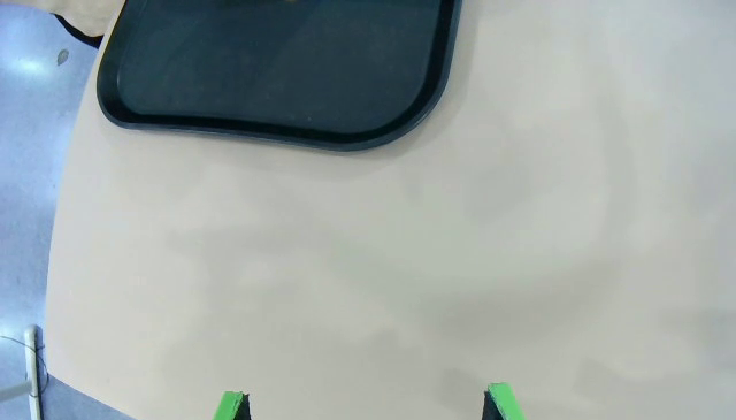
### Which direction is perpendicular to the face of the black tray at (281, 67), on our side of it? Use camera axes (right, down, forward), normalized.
[-0.13, -0.13, -0.98]

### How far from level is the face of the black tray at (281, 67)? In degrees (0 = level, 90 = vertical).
0 degrees.

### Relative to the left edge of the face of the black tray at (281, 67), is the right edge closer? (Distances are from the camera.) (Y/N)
Y

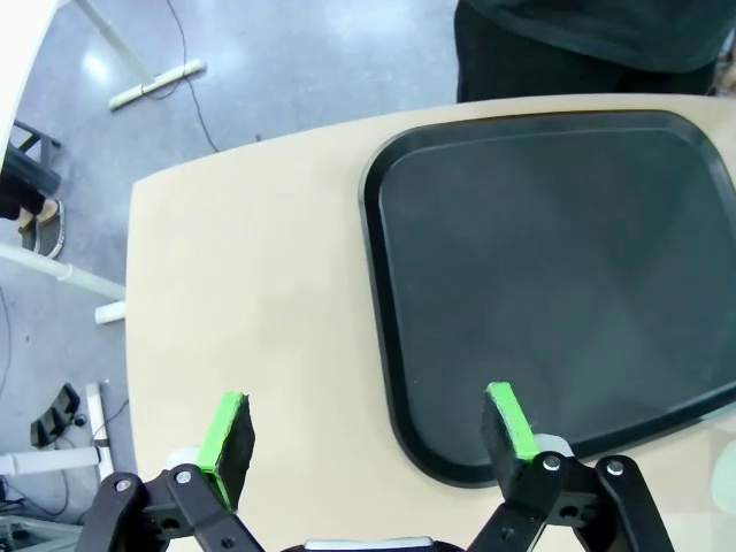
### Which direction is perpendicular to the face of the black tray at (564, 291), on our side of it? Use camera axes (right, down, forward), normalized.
[-0.11, -0.26, -0.96]

